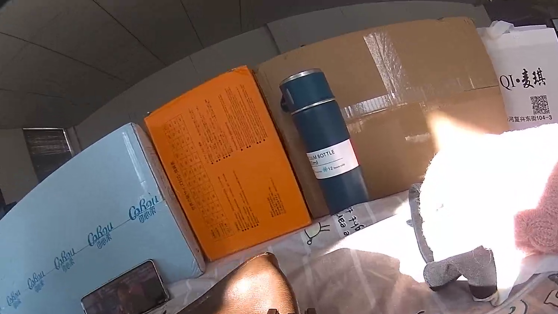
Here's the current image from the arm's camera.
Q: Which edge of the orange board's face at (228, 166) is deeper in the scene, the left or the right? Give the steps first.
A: Normal (right, down, forward): (-0.07, 0.07, -0.99)
Result: Left.
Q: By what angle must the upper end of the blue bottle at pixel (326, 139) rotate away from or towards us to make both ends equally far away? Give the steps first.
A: Ends: upper (300, 72); lower (349, 208)
Axis, lower to upper (right, down, forward): (-0.36, -0.93, -0.08)
Result: Turn it 5 deg away from us.
